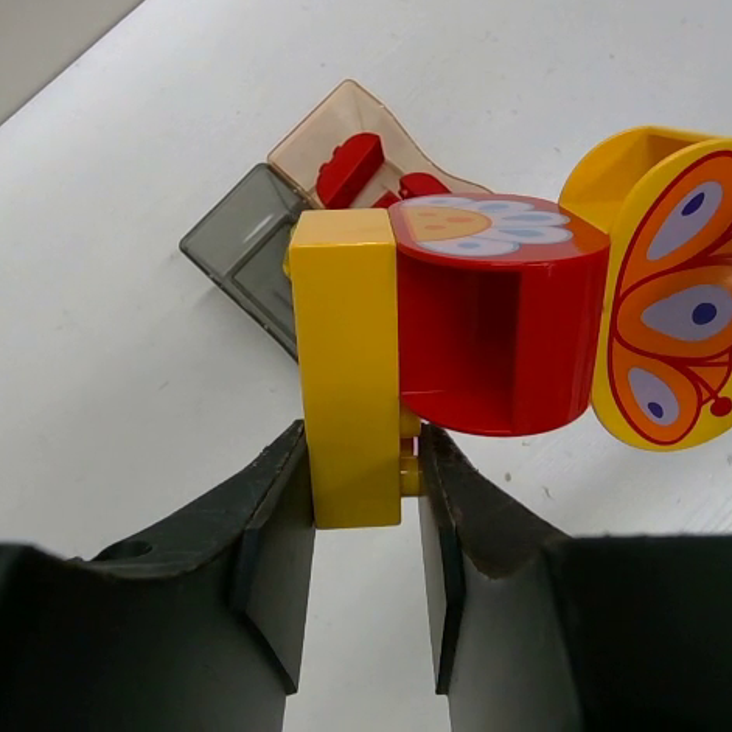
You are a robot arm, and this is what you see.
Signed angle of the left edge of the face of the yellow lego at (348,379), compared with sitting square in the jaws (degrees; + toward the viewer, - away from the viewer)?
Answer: -4
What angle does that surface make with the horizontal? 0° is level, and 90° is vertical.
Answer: 35 degrees
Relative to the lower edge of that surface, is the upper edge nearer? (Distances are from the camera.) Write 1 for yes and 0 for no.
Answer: 1
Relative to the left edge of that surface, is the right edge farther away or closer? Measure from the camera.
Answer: closer
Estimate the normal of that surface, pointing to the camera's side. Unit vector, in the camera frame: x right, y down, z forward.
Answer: (-0.10, 0.41, -0.91)
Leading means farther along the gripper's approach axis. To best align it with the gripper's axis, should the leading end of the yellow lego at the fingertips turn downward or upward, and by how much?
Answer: turn it 63 degrees down
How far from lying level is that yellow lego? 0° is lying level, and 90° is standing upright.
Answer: 35 degrees
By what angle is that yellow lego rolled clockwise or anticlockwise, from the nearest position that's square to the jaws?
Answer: 4 degrees anticlockwise
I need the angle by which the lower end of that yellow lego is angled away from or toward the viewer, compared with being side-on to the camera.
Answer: 25 degrees away
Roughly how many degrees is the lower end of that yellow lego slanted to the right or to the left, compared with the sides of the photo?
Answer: 6 degrees right
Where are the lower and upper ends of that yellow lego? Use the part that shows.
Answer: (365,527) and (331,209)
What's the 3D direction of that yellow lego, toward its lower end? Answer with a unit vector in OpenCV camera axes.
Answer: (0.09, 0.91, 0.40)
